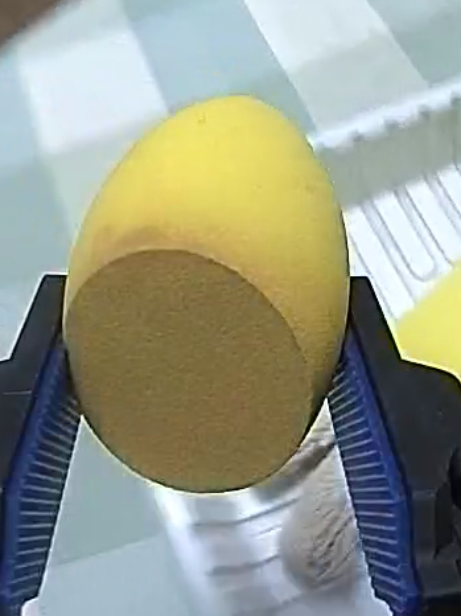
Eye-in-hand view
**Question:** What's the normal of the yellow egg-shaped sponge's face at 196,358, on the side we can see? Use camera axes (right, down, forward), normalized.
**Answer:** [-0.21, 0.43, -0.88]

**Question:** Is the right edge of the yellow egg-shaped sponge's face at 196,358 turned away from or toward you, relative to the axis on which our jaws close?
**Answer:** toward me

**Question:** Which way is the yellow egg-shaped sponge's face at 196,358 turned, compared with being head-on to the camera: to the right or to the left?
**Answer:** to the left

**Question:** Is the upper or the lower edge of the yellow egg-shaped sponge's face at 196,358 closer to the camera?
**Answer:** the upper edge

